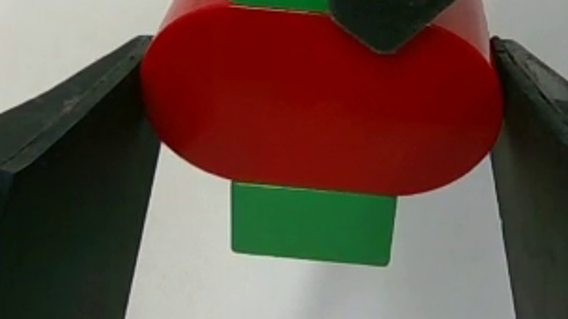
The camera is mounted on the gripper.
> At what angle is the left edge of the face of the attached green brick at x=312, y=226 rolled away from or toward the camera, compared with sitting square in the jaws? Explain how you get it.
Normal (right, down, forward): x=-0.11, y=0.63, z=-0.77
Line between the fingertips: x=1.00, y=0.01, z=-0.10
Result: 2 degrees away from the camera
